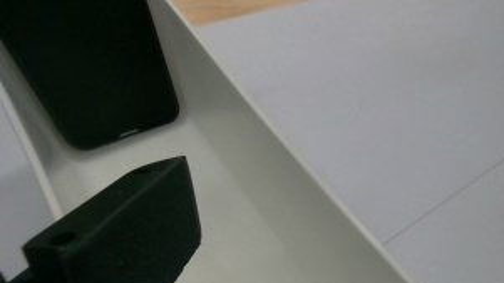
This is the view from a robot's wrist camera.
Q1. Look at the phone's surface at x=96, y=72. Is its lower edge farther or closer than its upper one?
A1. Farther

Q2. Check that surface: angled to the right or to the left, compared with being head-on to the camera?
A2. To the right

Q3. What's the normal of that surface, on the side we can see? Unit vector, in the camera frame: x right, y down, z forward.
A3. [0.48, 0.48, -0.73]

